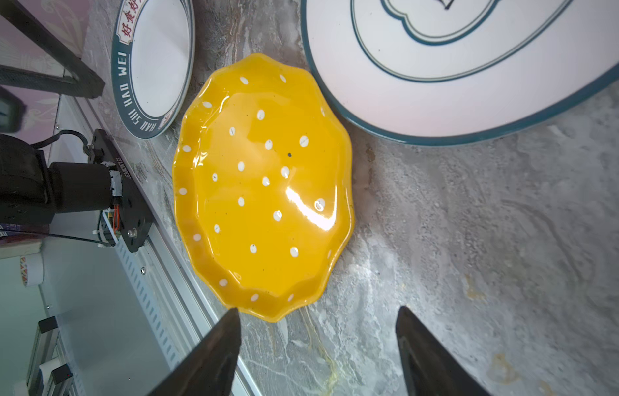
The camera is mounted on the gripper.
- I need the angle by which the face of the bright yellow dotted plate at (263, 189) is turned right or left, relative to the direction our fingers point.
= 31° left
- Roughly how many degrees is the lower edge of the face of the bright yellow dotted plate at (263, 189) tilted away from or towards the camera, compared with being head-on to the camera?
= 3° away
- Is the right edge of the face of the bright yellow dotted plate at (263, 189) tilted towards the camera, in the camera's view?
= yes
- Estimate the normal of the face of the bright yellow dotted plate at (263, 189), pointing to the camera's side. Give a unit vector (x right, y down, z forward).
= [-0.50, 0.07, -0.86]
